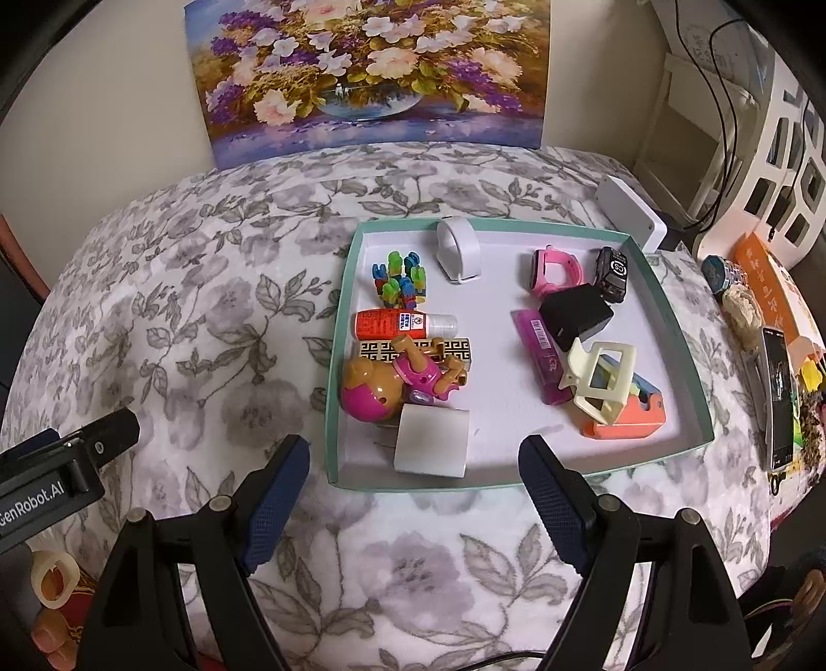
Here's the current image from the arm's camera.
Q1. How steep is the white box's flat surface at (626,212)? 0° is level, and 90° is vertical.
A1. 83°

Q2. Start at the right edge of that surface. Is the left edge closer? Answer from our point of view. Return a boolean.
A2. false

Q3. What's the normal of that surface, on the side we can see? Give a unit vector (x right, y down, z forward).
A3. x=-0.99, y=0.08, z=-0.15

